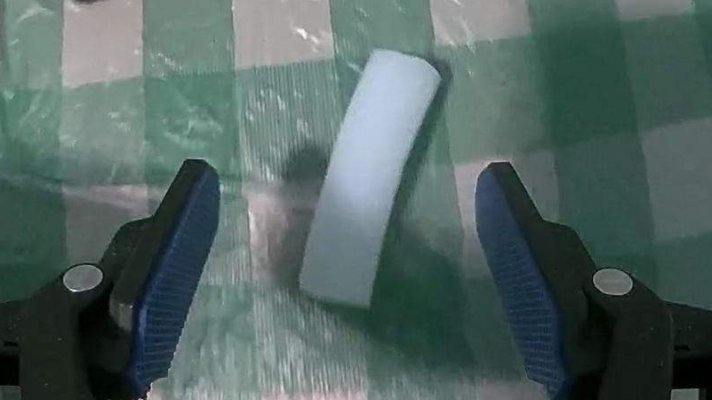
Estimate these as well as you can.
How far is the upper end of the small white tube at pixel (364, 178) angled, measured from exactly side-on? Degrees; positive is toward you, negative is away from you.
2
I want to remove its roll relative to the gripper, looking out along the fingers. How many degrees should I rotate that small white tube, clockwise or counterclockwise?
Turn it CCW by 18 deg.
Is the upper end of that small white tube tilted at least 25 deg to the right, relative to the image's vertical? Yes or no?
No.
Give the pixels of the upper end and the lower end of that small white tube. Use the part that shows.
(400, 53) and (327, 301)
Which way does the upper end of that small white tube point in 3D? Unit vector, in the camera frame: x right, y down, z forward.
x=0.28, y=-0.96, z=-0.08
